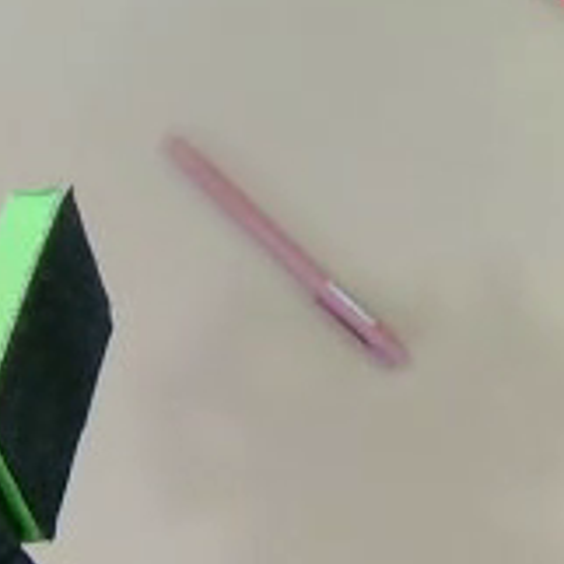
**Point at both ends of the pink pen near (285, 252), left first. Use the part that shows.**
(169, 139) and (405, 362)

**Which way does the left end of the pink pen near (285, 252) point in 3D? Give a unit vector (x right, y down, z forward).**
(-0.71, -0.68, 0.16)

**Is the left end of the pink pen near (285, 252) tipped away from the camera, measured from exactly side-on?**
Yep

